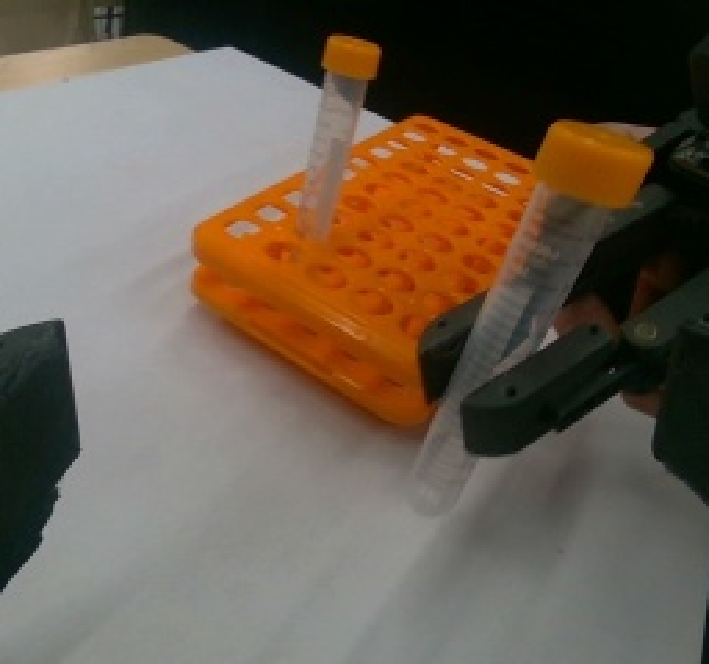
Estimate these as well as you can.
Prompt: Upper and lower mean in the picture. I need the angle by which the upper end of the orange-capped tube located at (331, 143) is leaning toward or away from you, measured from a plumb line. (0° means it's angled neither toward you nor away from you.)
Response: away from me by 5 degrees

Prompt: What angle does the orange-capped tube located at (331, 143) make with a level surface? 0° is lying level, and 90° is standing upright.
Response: 85 degrees

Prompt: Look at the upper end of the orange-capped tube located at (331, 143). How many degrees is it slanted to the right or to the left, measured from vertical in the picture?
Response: to the right by 14 degrees

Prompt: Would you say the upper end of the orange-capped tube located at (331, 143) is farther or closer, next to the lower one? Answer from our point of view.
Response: closer

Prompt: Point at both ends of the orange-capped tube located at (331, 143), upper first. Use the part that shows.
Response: (357, 38) and (308, 239)

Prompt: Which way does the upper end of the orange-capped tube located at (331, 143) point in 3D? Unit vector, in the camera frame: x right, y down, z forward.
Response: [0.26, -0.78, -0.56]

